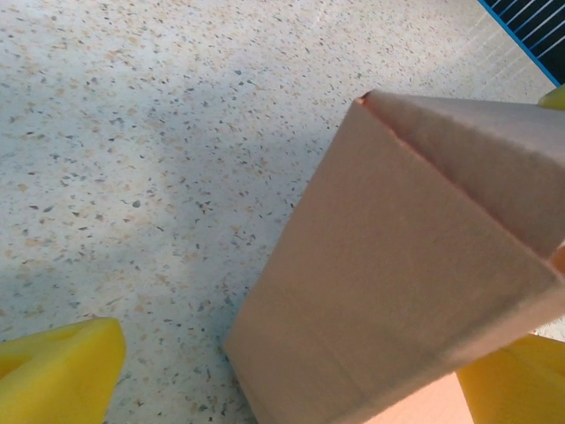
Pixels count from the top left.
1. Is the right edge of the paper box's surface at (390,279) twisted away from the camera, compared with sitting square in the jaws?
No
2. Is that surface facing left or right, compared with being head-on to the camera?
Left
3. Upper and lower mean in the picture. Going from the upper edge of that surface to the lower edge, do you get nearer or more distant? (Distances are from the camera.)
More distant
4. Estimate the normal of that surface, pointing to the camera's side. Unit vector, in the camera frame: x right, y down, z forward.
(-0.78, 0.17, -0.61)
